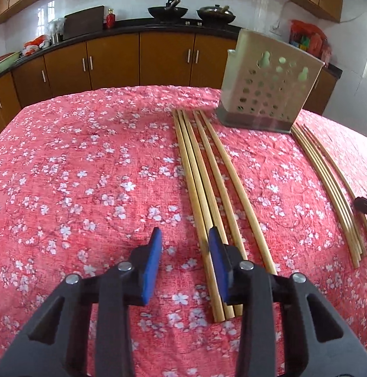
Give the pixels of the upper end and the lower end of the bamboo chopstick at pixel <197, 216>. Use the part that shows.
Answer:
<173, 109> and <220, 321>
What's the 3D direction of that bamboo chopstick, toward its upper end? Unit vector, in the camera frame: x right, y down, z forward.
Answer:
[-0.15, -0.79, 0.60]
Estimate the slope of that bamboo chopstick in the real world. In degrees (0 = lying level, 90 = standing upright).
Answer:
0°
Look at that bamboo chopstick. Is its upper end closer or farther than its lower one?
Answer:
Farther
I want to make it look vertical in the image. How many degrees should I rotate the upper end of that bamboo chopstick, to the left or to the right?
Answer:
Turn it 12° right
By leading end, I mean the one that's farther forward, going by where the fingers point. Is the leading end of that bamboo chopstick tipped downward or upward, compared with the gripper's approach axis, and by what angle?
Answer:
38° up
